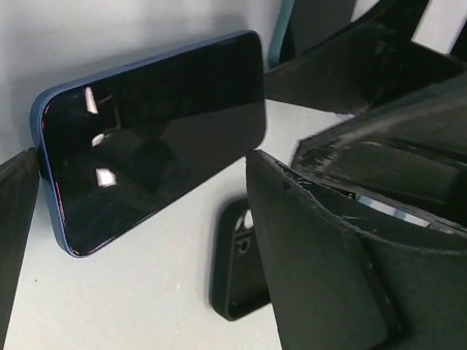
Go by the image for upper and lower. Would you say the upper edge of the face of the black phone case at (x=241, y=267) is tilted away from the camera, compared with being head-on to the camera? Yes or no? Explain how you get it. Normal (right, down, forward): [0.75, 0.23, -0.62]
Result: No.
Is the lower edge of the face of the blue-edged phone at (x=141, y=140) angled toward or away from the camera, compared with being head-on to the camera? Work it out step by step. Normal (right, down, forward): [0.79, 0.23, -0.57]
Result: Away.
